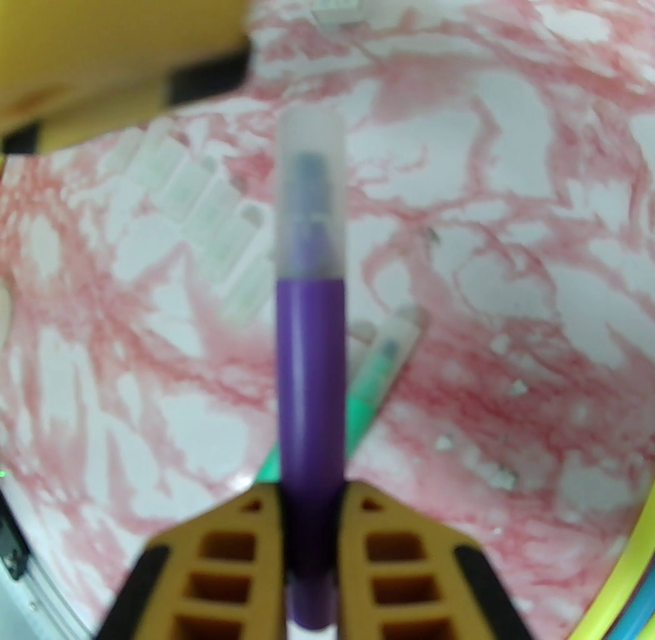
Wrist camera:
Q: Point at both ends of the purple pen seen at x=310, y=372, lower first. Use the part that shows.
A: x=313, y=629 and x=308, y=105
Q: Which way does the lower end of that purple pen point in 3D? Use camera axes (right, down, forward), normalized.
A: x=0.01, y=1.00, z=0.04
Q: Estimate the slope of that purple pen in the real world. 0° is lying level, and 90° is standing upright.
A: 13 degrees
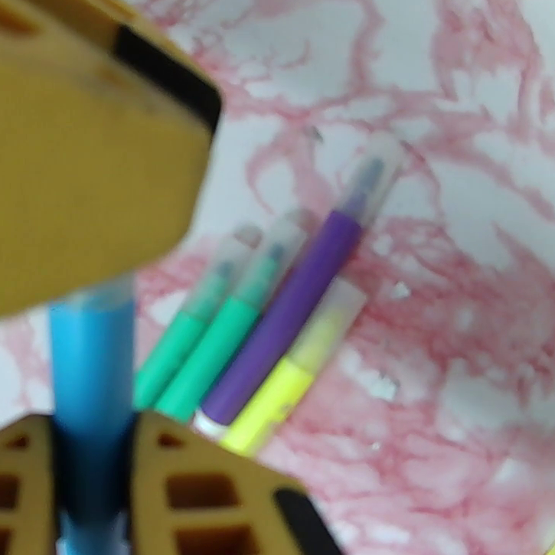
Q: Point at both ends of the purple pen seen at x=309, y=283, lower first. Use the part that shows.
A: x=209, y=421 and x=392, y=136
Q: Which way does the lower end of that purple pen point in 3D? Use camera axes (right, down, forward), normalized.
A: x=-0.55, y=0.83, z=-0.06
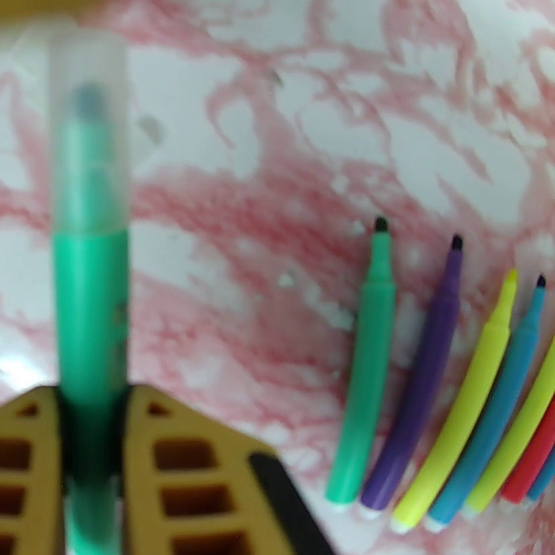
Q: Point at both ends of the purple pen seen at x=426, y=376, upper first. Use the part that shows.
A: x=458, y=235 and x=369, y=509
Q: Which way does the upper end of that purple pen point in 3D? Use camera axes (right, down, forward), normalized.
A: x=0.24, y=-0.97, z=0.04
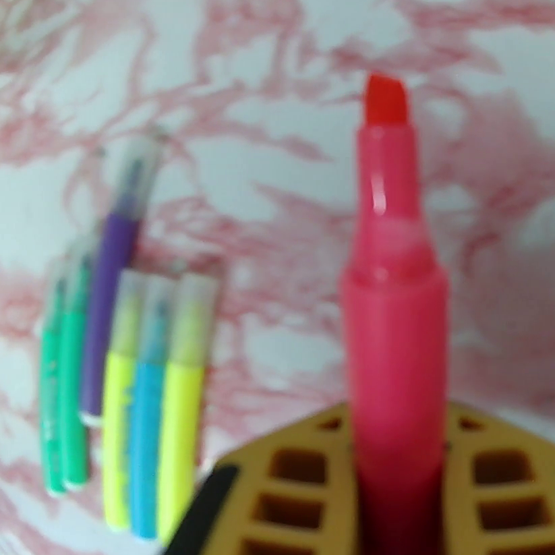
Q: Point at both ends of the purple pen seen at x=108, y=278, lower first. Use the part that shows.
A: x=86, y=425 and x=153, y=133
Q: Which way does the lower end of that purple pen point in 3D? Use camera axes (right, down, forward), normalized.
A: x=-0.25, y=0.97, z=-0.07
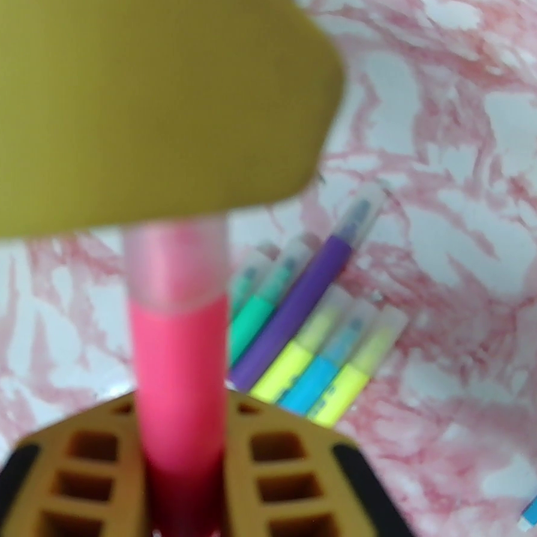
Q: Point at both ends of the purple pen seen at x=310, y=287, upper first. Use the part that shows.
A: x=379, y=183 and x=233, y=386
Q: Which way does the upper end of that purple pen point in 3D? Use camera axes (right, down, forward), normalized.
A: x=0.60, y=-0.79, z=0.13
